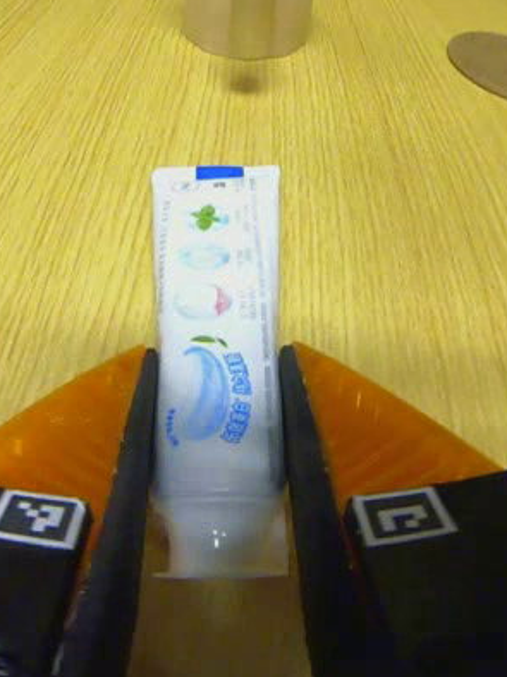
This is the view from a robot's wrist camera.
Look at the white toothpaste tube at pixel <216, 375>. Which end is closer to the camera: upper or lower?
Lower
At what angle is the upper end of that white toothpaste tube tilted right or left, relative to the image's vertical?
2 degrees left
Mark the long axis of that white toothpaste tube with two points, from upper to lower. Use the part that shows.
<210, 167> and <225, 577>
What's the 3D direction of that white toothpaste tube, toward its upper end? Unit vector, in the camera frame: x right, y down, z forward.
x=-0.06, y=-0.97, z=0.23
